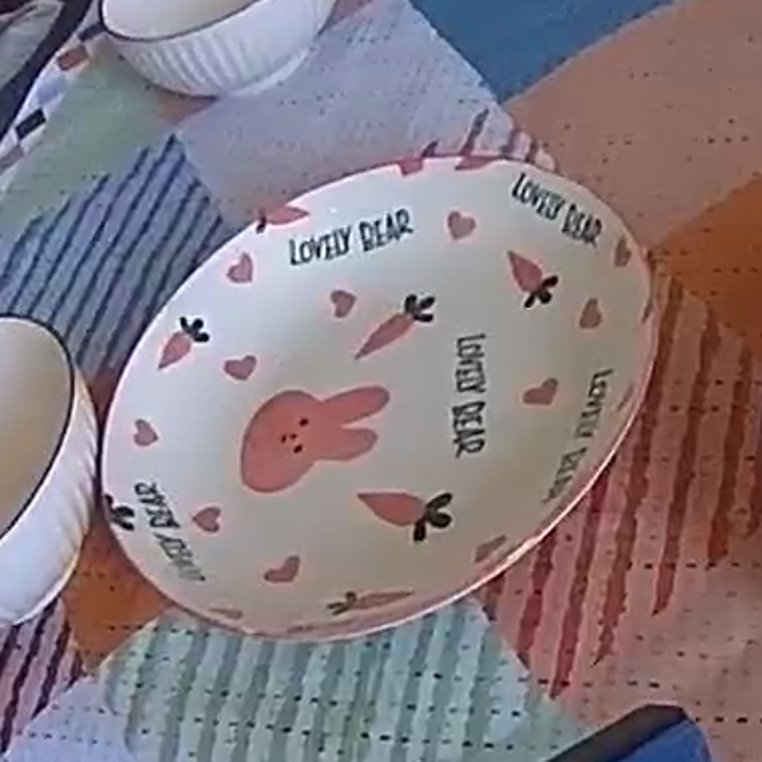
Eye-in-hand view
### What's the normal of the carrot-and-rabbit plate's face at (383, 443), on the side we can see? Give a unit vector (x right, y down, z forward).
x=-0.34, y=-0.65, z=-0.68

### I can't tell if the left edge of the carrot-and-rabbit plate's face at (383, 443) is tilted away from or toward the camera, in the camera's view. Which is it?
Away.

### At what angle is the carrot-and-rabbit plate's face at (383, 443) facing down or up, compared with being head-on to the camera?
Up by 41 degrees.

